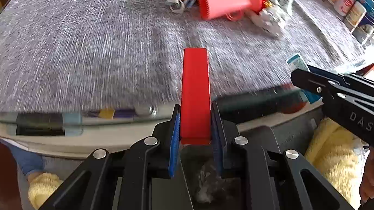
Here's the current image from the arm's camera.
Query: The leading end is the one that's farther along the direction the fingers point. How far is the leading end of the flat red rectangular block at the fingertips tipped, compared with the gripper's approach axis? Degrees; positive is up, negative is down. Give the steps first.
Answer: Ends: upper [196, 47]; lower [194, 145]
Axis, lower to upper (right, down, forward): [0.04, -0.91, 0.41]
Fingers: [0.04, -0.47, 0.88]
Result: 37
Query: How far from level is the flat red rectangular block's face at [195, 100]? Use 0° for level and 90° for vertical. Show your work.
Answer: Normal (right, down, forward): [0.03, -0.41, -0.91]
Up: [0.08, -0.40, -0.91]
Result: 3°
